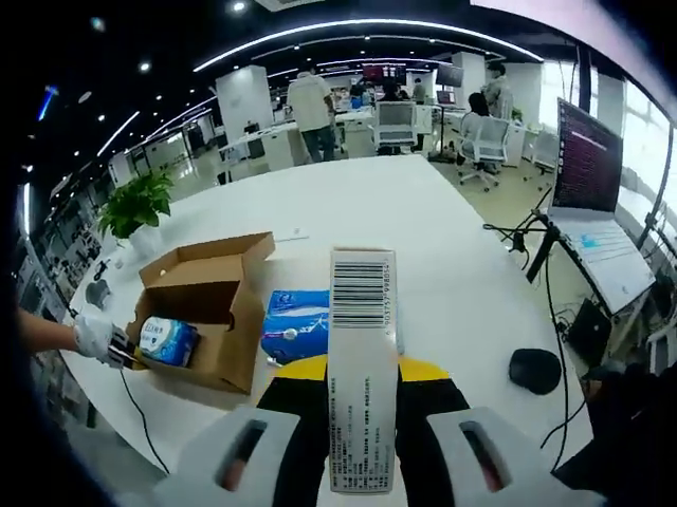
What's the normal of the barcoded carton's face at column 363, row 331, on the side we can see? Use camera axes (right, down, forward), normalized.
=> x=-0.05, y=-0.31, z=-0.95
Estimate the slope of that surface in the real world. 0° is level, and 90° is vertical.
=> 32 deg
